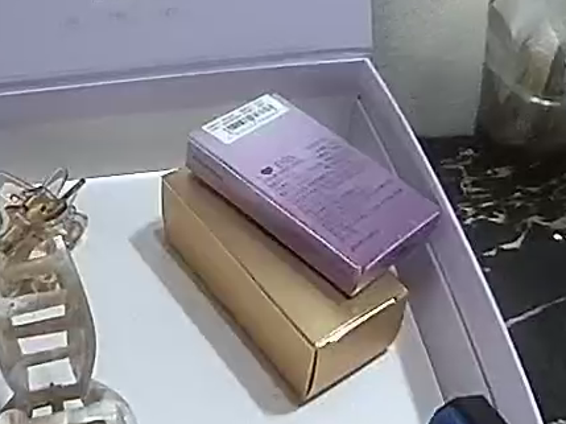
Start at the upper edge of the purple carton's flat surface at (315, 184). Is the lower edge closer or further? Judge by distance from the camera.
closer
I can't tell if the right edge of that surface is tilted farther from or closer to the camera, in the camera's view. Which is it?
farther
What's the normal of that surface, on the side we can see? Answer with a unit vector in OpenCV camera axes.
[0.15, -0.72, -0.68]
